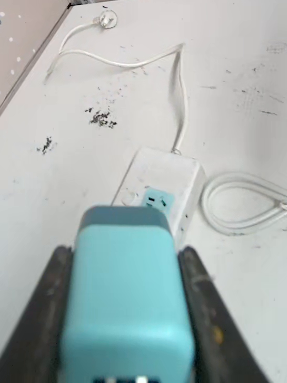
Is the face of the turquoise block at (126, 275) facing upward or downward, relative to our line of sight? up
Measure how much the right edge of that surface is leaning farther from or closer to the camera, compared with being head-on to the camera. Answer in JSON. {"direction": "farther", "degrees": 1}
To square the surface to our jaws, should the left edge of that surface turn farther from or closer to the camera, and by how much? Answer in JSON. {"turn": "none", "degrees": 0}
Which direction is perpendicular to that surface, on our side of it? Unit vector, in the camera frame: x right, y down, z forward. (0.02, -0.89, -0.45)
